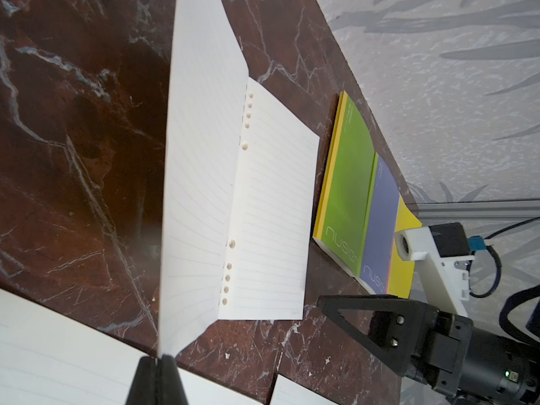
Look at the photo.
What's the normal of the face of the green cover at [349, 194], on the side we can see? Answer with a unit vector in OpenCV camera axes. x=0.86, y=-0.04, z=-0.51
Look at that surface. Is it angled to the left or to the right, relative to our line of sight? right
